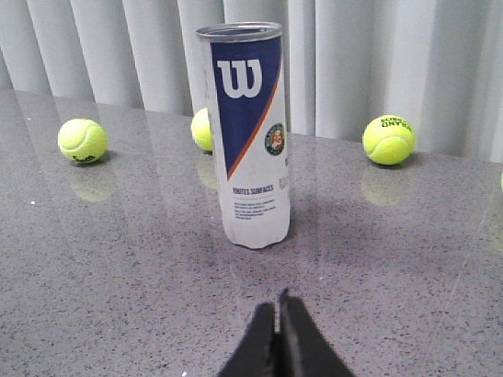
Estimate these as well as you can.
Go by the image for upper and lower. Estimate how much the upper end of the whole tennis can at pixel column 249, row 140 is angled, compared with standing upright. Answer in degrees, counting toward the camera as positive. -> 3
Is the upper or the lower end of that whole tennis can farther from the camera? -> Lower
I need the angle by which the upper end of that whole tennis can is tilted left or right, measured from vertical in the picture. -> 5 degrees left
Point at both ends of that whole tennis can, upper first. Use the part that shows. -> column 238, row 23 and column 260, row 247
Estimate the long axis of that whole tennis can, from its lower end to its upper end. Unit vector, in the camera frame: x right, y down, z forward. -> x=-0.09, y=-0.86, z=-0.50
